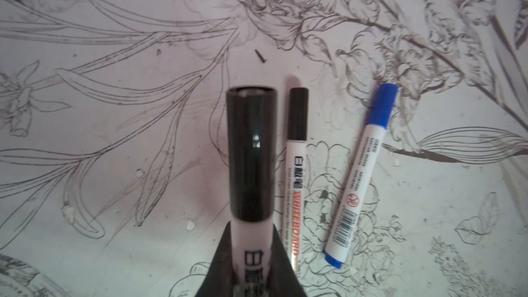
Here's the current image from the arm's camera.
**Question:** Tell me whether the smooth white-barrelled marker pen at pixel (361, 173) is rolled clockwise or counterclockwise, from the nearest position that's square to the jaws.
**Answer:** CW.

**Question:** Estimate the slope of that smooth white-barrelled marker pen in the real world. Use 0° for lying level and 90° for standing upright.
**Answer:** 0°.

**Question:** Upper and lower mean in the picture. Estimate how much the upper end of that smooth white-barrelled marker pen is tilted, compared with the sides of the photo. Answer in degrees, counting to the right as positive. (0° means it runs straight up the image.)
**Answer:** 18

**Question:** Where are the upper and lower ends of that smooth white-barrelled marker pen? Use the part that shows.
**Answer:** (390, 83) and (331, 265)

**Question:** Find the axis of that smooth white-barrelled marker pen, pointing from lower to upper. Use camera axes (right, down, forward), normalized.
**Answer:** x=0.39, y=-0.92, z=0.04

